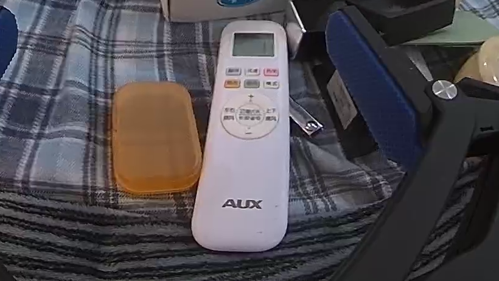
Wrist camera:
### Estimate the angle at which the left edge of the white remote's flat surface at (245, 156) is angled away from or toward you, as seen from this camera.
Toward by 4°

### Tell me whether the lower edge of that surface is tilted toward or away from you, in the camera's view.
Toward

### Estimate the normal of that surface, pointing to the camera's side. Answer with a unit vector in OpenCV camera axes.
x=0.07, y=-0.47, z=-0.88

